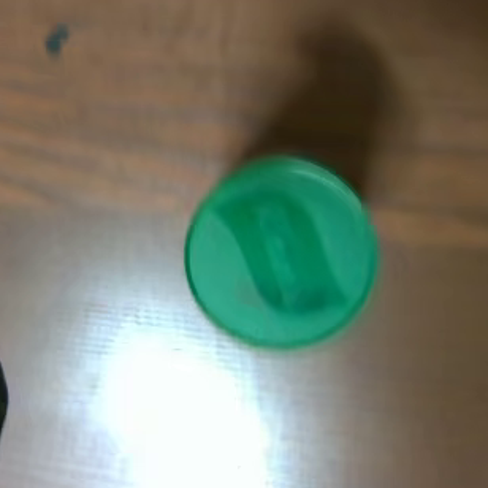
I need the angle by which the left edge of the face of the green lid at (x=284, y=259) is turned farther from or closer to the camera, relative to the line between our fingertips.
1° farther
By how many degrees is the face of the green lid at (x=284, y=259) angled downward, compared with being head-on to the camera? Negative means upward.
13
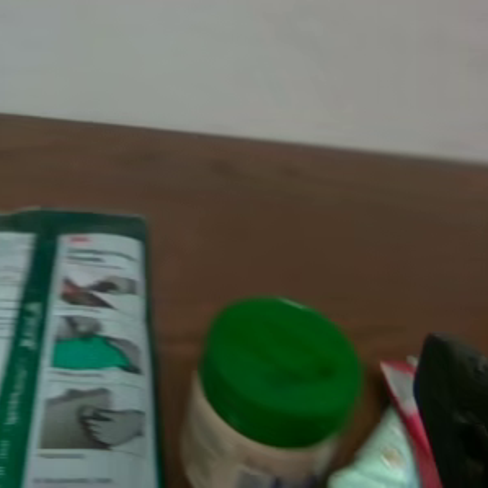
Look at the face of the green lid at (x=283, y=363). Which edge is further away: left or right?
Right
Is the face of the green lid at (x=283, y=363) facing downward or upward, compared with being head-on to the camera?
Up
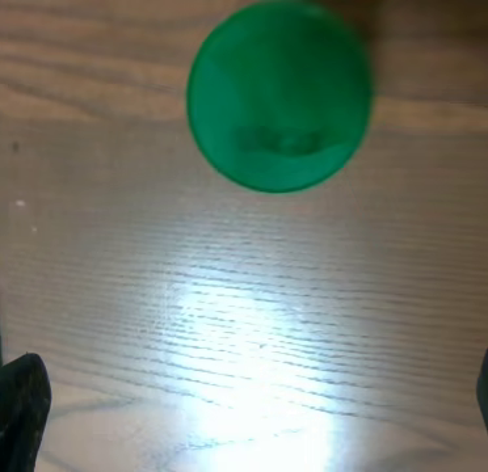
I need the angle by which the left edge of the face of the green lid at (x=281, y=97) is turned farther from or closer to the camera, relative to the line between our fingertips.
7° farther
